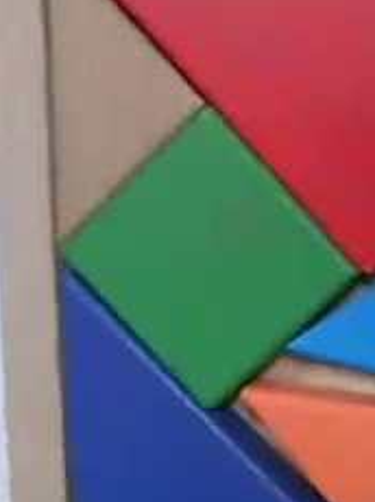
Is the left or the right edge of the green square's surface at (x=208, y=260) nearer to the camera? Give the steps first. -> Normal (right, down, forward): x=-0.43, y=0.11, z=-0.90
Result: The right edge
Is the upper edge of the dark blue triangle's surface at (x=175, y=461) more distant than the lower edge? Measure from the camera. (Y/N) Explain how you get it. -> Normal (right, down, forward): x=-0.44, y=0.15, z=-0.89
Result: N
